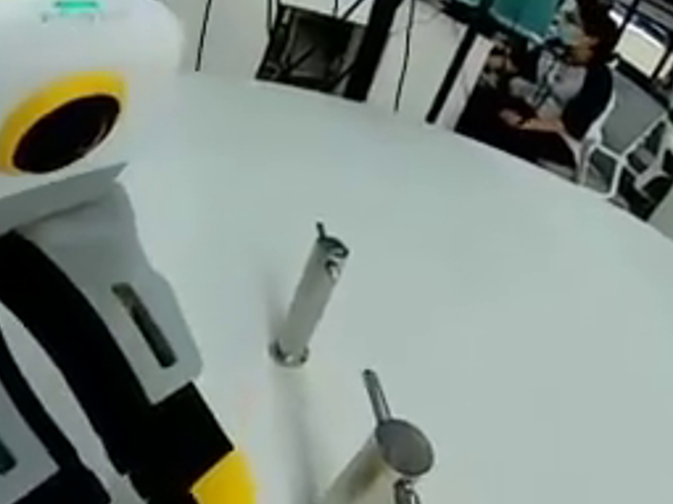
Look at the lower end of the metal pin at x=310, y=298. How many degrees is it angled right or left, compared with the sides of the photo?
23 degrees left

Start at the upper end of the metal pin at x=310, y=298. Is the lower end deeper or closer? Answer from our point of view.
deeper

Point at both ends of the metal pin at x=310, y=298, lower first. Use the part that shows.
x=281, y=365 and x=338, y=231

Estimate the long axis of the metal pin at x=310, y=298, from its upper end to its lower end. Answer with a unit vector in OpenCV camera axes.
[-0.34, 0.78, 0.53]

